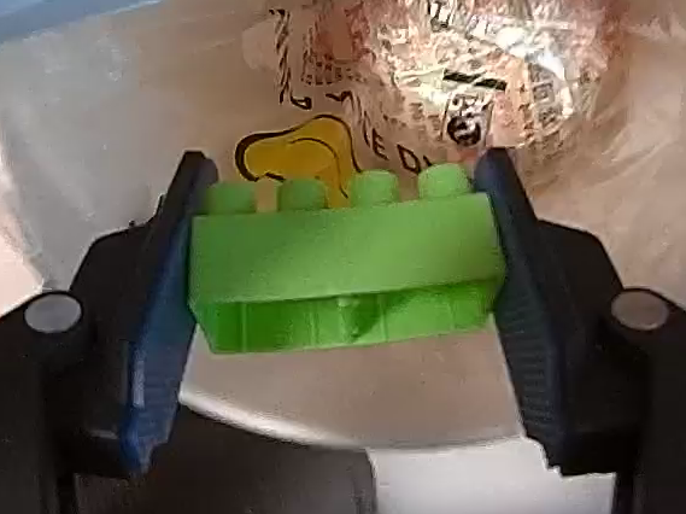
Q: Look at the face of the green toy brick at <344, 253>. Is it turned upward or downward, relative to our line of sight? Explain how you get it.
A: Normal (right, down, forward): [0.01, -0.35, -0.94]
Result: upward
